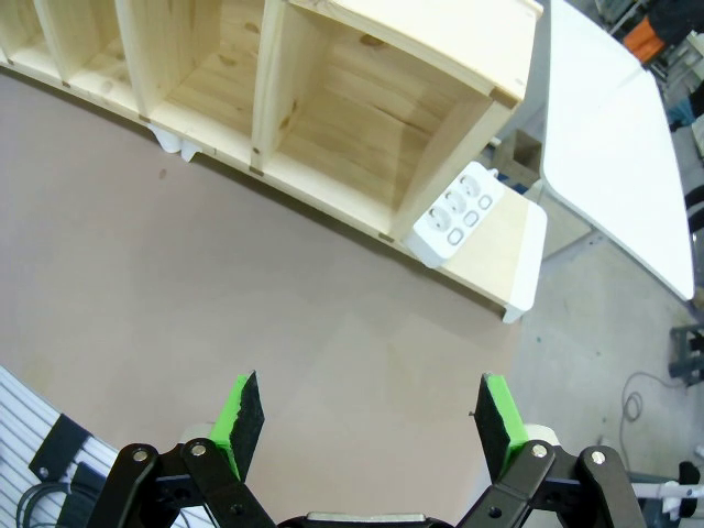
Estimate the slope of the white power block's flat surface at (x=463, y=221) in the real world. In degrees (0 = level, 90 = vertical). 3°.
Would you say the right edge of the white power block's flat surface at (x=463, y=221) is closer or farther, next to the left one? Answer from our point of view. Farther.
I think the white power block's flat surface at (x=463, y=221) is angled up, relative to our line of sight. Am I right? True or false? True.
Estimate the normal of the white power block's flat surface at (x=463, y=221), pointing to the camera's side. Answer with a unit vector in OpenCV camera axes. (0.31, -0.32, -0.89)
